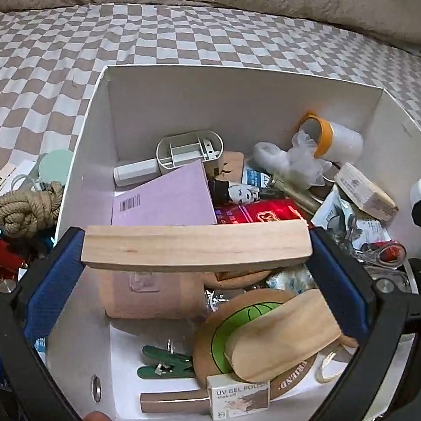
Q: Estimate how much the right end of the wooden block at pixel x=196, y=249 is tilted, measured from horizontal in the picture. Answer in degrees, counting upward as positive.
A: 2
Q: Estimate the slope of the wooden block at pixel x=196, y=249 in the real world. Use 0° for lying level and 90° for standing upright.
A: 9°
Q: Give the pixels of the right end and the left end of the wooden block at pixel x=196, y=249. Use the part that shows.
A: x=310, y=238 and x=81, y=248
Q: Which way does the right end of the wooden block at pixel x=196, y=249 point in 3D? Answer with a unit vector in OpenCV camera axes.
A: x=1.00, y=-0.05, z=0.03
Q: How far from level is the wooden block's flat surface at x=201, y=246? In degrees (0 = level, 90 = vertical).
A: 10°
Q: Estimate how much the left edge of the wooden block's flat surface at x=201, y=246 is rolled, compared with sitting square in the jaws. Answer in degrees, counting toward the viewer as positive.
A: -4
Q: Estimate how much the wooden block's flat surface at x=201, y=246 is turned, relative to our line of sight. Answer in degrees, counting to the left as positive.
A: 1
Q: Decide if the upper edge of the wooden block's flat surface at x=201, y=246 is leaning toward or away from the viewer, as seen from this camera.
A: away
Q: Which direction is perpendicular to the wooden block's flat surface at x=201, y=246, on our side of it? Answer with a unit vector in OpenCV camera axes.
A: x=0.00, y=-0.46, z=-0.89
